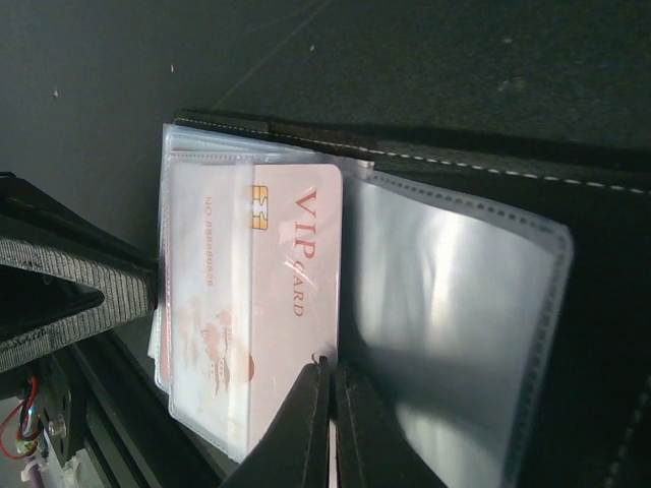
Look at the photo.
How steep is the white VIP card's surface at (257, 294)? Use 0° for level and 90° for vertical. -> 5 degrees.
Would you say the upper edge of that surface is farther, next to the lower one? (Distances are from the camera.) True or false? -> False.
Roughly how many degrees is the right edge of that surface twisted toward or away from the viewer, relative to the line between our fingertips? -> 37 degrees toward the viewer.
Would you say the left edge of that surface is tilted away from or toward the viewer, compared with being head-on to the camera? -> Away from the viewer.
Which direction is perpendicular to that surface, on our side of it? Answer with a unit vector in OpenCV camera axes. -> x=-0.61, y=0.09, z=-0.78
